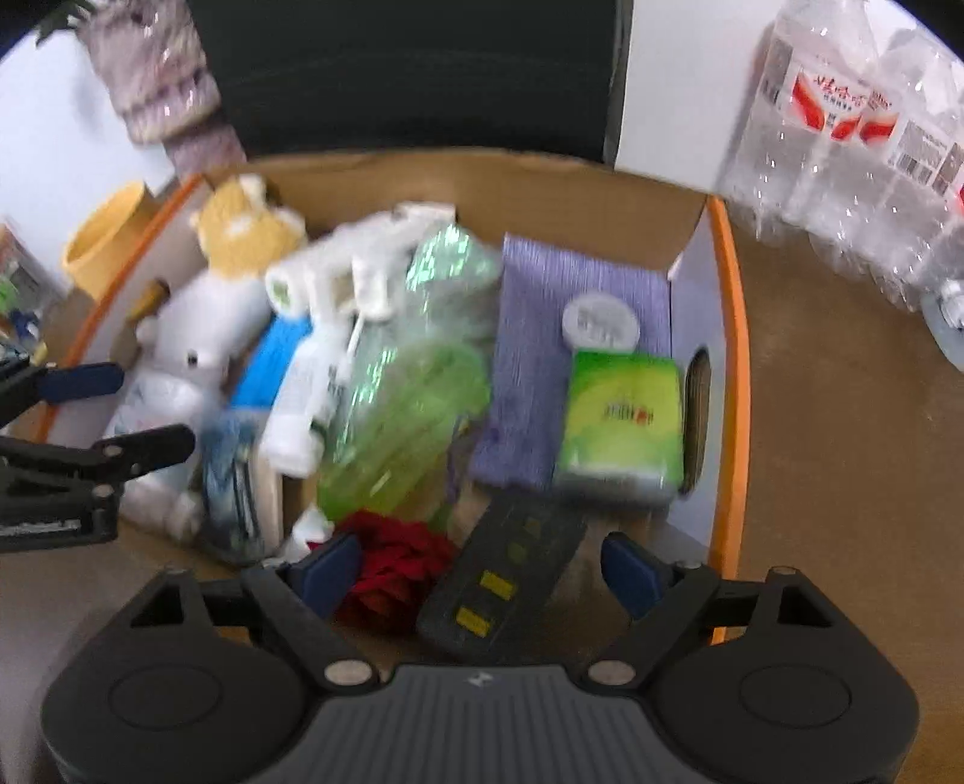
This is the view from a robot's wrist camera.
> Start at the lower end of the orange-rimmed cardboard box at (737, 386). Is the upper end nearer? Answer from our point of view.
No.
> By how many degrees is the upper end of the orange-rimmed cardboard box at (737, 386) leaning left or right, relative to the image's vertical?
1 deg left.
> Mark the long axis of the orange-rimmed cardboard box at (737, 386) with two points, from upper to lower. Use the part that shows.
(719, 195) and (724, 578)
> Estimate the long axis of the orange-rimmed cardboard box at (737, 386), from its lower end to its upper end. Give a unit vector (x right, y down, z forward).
[0.26, -0.86, 0.44]
